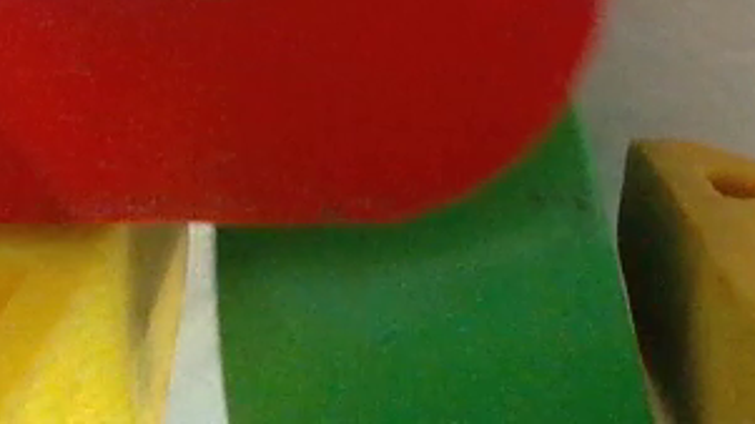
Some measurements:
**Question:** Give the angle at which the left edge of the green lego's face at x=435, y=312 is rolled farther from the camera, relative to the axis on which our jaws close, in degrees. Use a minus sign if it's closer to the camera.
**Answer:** 4

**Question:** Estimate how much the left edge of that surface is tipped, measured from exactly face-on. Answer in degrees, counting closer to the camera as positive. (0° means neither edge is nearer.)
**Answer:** -3

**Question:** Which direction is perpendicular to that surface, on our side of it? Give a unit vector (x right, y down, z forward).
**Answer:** (-0.10, -0.16, -0.98)

